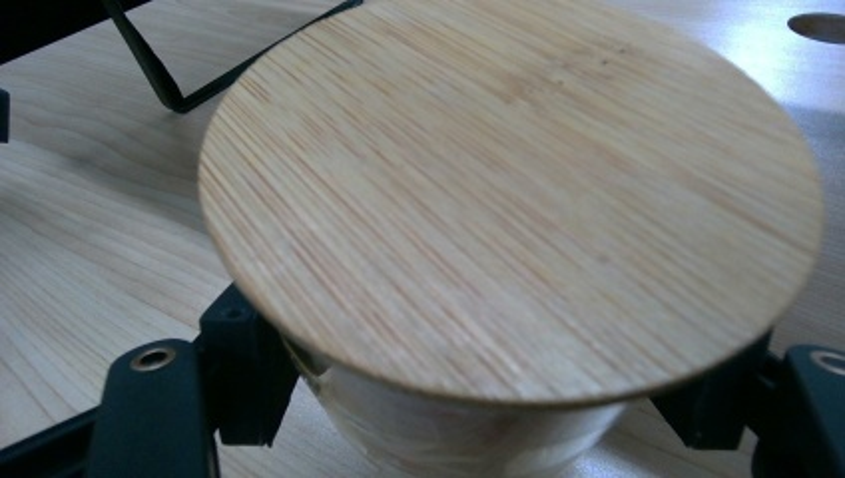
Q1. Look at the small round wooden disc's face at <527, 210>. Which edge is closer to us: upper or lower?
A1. The lower edge

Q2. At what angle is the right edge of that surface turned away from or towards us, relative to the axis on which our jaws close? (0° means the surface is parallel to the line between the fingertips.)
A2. 2 degrees towards us

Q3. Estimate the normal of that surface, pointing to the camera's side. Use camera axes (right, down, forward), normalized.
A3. (-0.03, -0.54, -0.84)

